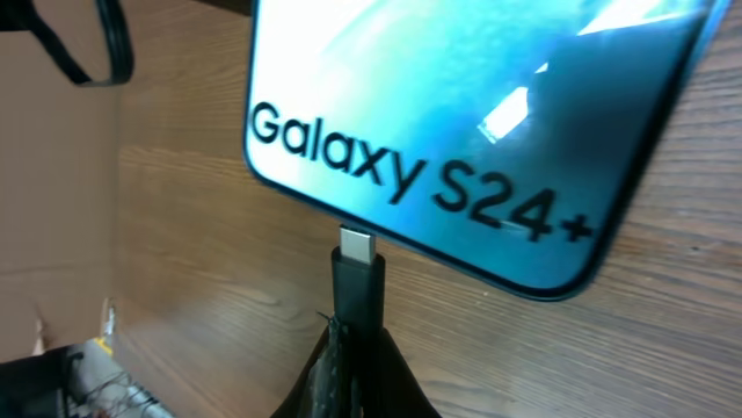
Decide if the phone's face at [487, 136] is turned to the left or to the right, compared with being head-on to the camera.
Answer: Left
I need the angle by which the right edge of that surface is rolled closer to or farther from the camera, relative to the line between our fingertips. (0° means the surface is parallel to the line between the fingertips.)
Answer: 28° closer
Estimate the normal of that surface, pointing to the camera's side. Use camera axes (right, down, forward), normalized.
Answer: (-0.47, 0.18, -0.86)
